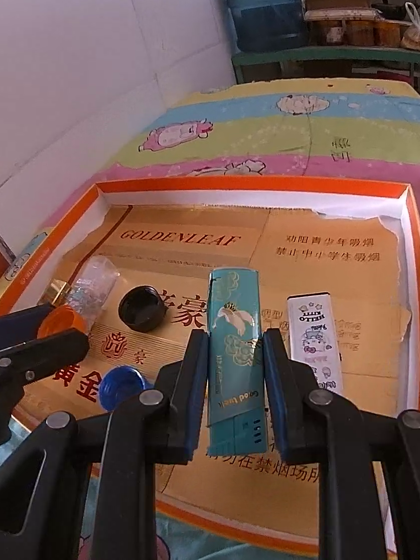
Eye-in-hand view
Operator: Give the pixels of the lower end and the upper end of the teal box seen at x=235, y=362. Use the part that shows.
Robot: x=238, y=455 and x=233, y=268
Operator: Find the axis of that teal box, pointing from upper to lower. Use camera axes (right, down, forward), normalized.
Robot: x=-0.02, y=0.86, z=-0.51
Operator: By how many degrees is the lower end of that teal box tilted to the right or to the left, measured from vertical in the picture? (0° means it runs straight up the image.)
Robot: right by 2°
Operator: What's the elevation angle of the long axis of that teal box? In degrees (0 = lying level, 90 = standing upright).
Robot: 10°
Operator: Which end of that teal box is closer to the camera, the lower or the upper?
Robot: lower
